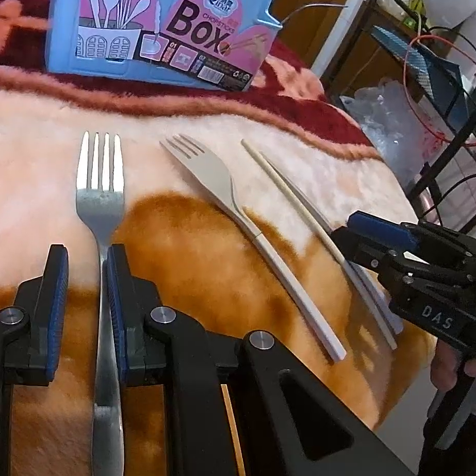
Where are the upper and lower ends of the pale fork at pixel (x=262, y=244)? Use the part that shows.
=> (x=171, y=132) and (x=339, y=361)
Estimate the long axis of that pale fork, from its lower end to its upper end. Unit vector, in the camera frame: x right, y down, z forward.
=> x=-0.61, y=-0.79, z=0.06
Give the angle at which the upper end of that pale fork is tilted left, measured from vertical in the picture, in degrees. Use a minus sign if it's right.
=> 36
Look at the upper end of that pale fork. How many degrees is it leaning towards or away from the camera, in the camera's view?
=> 0 degrees
